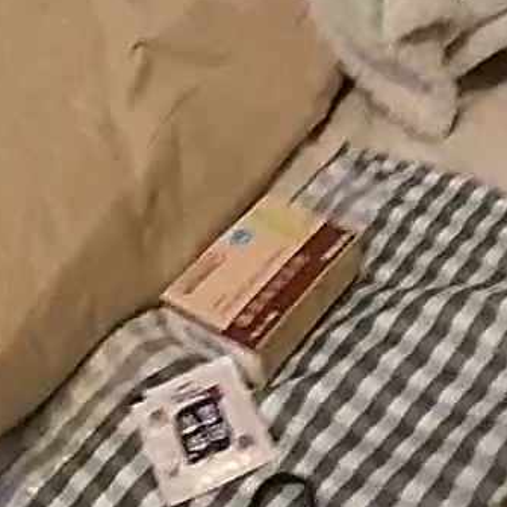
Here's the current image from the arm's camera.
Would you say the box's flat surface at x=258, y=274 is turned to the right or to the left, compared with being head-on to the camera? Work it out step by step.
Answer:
Normal (right, down, forward): (-0.16, -0.76, -0.63)
Result: to the left
